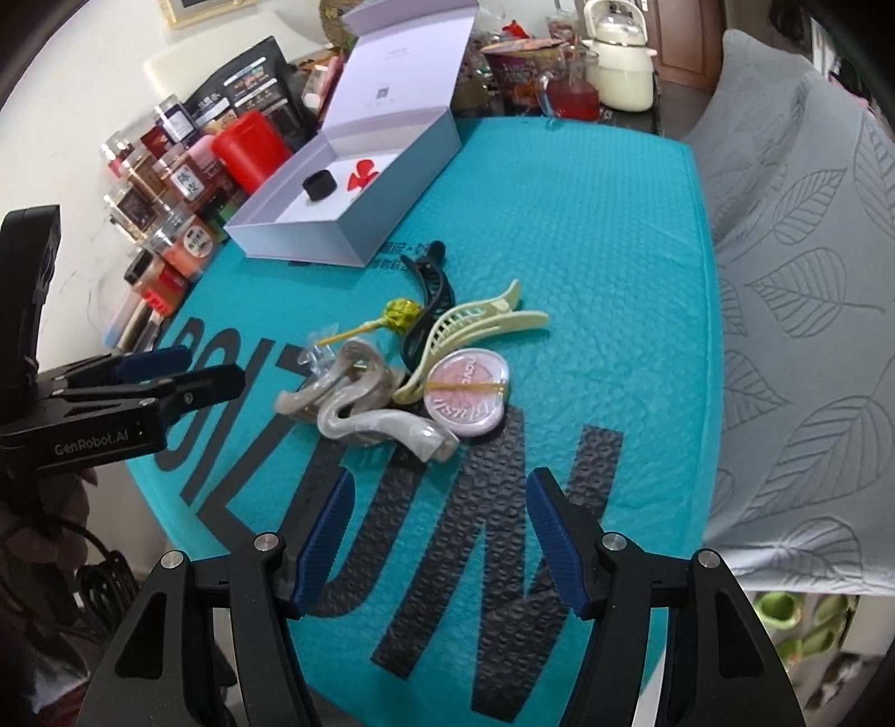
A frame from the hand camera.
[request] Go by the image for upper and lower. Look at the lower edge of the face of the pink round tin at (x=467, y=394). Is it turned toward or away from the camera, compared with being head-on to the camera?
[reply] toward the camera
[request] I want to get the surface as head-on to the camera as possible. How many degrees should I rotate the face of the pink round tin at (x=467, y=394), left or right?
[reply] turn it 13 deg right
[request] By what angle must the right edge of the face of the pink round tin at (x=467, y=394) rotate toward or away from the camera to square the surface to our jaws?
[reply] turn it 17 deg away from the camera
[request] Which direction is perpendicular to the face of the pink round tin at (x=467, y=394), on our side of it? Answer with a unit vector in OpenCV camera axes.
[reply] x=-0.26, y=-0.47, z=-0.84
